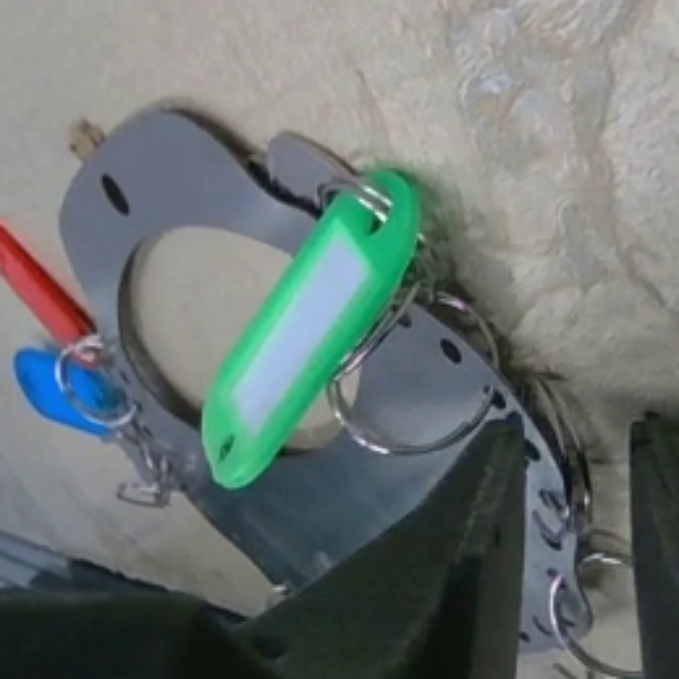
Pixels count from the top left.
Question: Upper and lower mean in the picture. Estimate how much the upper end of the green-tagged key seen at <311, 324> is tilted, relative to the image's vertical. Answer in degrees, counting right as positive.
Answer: 33

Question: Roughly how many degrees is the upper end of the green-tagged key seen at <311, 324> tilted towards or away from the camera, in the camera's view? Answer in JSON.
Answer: {"direction": "towards", "degrees": 18}

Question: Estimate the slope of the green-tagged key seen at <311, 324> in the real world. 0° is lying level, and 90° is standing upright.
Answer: 45°

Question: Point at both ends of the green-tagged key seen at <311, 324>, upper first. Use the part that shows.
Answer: <407, 178> and <209, 478>

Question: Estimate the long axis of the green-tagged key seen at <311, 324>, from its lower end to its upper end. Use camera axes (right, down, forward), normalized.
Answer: x=0.52, y=-0.80, z=-0.31

